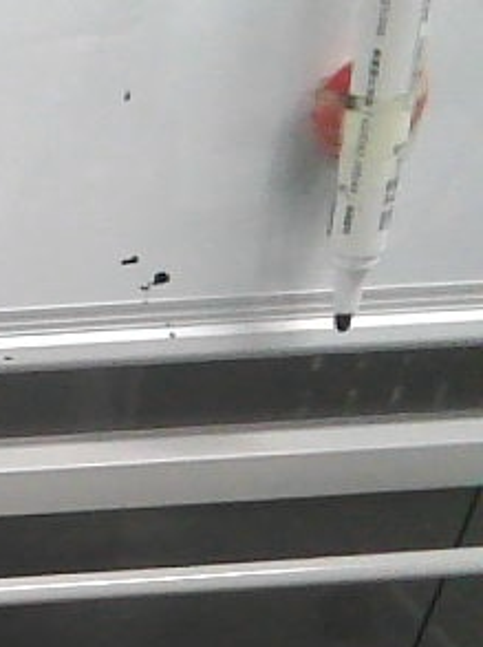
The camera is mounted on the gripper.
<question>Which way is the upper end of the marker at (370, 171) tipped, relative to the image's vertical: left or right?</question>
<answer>right</answer>
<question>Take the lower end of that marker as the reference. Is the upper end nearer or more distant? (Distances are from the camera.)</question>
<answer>nearer</answer>
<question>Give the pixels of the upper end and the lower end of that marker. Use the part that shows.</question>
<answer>(400, 0) and (341, 330)</answer>
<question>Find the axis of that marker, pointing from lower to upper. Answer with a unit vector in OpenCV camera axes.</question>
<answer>x=0.07, y=-0.86, z=-0.51</answer>
